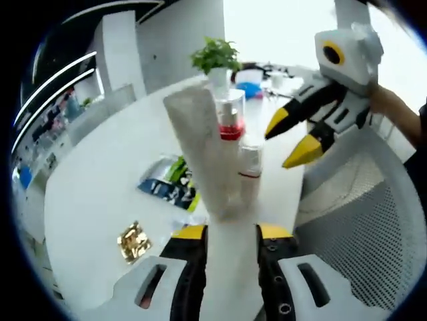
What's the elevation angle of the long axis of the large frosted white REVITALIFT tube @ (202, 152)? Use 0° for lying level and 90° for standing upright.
86 deg
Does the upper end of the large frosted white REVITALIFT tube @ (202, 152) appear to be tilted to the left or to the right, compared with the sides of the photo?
left
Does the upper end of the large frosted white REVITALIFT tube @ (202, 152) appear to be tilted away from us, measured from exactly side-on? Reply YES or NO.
NO
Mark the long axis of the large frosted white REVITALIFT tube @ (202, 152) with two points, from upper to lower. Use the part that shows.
(187, 87) and (221, 217)
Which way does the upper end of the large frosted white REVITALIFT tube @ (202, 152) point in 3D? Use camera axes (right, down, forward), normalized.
[-0.17, -0.76, -0.63]
